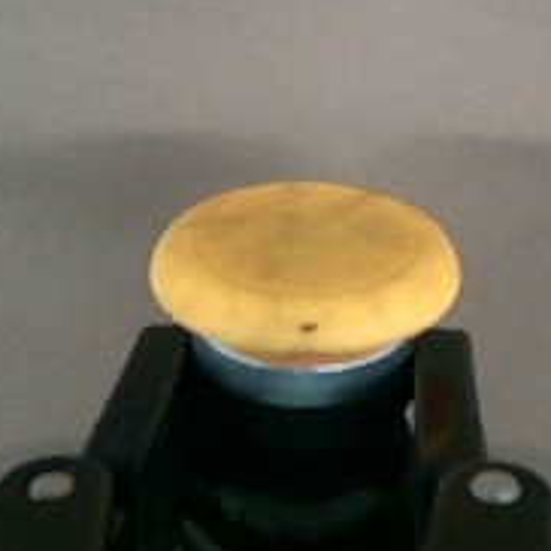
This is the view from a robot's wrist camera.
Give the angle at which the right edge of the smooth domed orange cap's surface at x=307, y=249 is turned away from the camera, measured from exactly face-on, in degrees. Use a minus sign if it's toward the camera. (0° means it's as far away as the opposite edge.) 1
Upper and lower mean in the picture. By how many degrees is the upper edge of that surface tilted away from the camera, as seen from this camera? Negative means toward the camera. 59
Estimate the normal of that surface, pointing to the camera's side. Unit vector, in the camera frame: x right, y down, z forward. (0.00, -0.84, -0.54)
